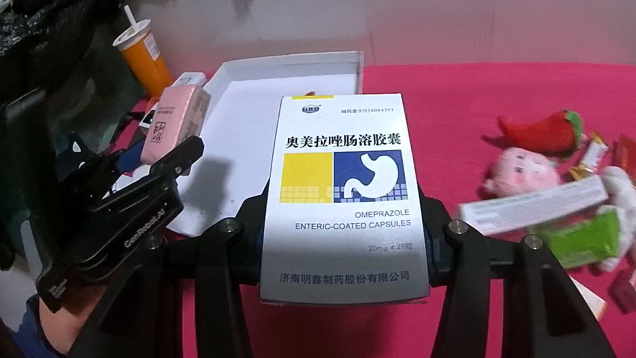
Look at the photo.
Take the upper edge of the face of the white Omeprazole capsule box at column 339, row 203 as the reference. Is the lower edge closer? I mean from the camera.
yep
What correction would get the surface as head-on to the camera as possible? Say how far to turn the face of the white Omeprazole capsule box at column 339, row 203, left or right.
turn it right by 2 degrees
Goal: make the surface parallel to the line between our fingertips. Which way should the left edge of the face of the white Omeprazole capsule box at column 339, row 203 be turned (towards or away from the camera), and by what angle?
turn it towards the camera by 2 degrees
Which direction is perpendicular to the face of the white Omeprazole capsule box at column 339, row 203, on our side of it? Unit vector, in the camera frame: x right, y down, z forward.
(-0.11, -0.42, -0.90)
